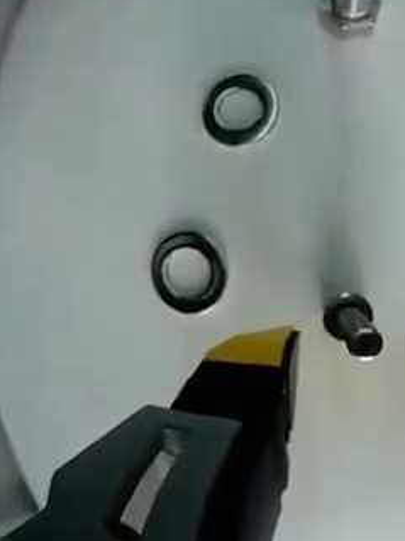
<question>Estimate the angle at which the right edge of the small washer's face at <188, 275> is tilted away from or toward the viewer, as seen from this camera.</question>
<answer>toward by 20 degrees</answer>
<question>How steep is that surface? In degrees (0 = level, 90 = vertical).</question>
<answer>1 degree</answer>
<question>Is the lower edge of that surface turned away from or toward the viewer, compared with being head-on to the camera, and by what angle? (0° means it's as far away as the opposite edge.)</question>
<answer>away by 1 degree</answer>
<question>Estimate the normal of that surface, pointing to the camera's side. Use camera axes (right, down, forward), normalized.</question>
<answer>x=-0.31, y=0.00, z=-0.95</answer>
